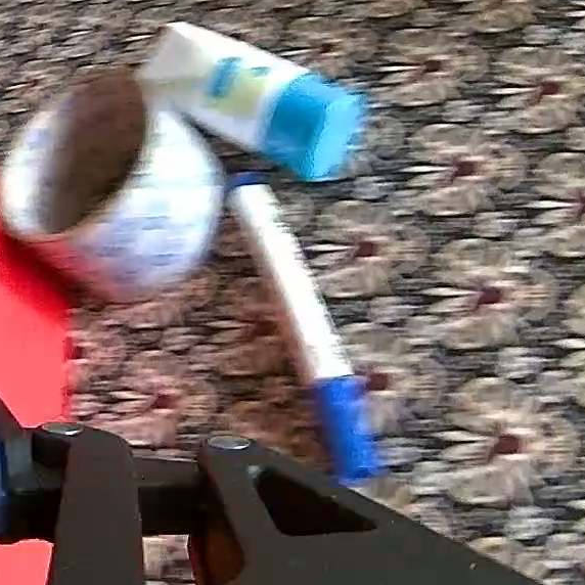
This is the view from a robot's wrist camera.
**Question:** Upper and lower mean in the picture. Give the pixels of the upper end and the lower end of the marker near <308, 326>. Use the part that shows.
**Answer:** <242, 175> and <362, 480>

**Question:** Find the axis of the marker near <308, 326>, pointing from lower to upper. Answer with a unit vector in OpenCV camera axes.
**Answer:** (-0.35, -0.78, 0.52)

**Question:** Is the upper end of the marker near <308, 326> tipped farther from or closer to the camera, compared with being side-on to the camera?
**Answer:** farther

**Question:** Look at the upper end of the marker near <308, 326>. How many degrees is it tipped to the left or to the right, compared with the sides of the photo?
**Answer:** left by 21 degrees

